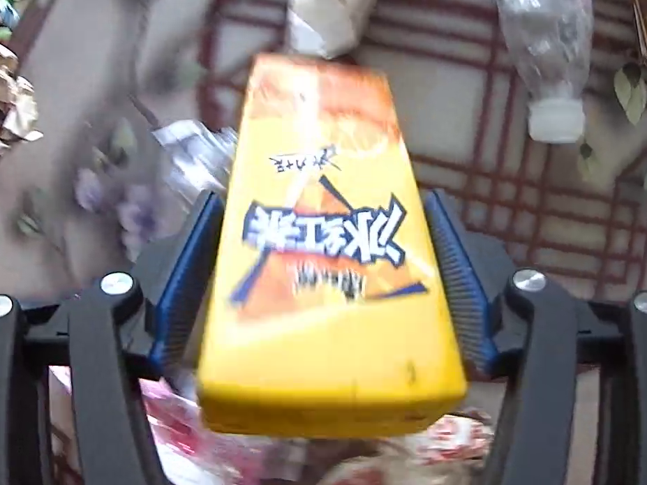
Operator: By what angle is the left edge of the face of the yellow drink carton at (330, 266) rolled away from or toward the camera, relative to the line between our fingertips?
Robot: 7 degrees toward the camera
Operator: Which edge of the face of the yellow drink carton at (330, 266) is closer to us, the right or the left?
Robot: The left edge
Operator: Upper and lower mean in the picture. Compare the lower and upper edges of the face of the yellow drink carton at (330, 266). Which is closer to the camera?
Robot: The lower edge
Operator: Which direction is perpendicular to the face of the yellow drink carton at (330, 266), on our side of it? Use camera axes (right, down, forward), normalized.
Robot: (0.12, -0.64, -0.76)
